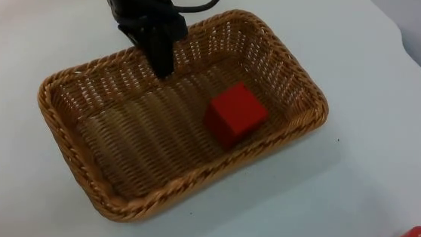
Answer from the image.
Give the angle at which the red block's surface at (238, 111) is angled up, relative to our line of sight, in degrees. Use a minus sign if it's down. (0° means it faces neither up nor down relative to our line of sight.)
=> 32
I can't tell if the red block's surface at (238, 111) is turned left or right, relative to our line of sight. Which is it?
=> Right.
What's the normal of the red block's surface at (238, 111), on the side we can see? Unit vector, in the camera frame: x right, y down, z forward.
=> [0.14, -0.51, -0.85]
